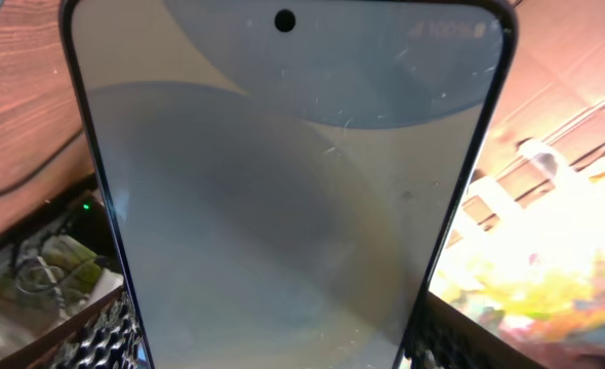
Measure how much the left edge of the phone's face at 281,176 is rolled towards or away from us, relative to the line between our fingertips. away from us by 3 deg
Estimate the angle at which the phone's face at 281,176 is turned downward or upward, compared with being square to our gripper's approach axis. downward by 3 deg
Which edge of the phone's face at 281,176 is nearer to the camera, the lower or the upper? the upper edge
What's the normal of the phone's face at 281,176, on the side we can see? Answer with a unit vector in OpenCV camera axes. [0.01, 0.48, -0.88]
